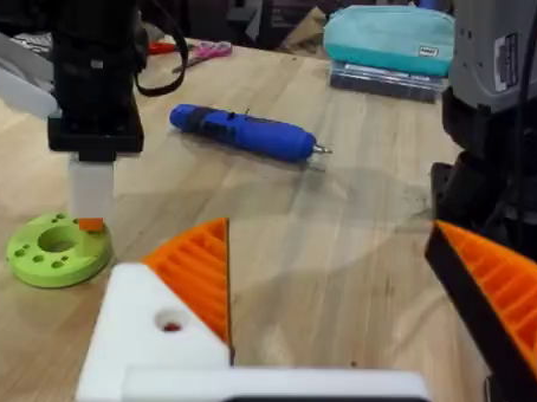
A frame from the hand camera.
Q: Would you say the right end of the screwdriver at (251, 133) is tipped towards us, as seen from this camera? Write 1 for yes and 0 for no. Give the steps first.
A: Ends: right (331, 154); left (171, 112)
Axis, left to right (right, down, forward): (0.92, 0.30, -0.27)
Result: 1
